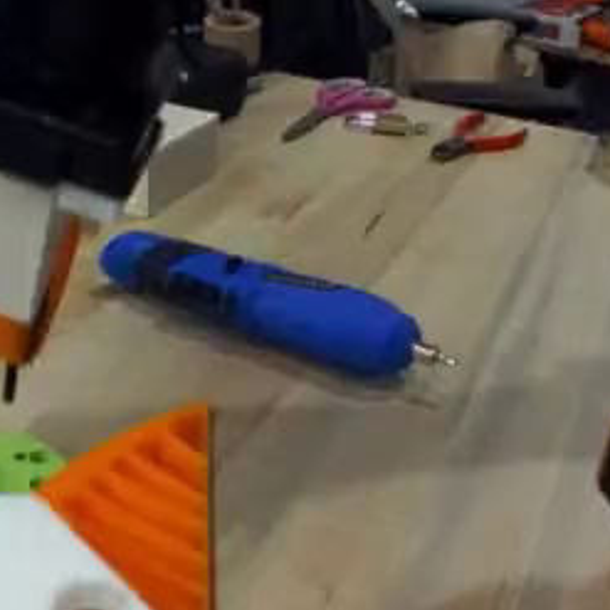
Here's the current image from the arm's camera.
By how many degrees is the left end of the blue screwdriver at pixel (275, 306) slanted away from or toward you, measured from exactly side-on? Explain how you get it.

Ends: left (102, 247); right (452, 367)
Axis, right to left (right, down, forward): (-0.88, -0.30, 0.37)
Result: 24 degrees away from me

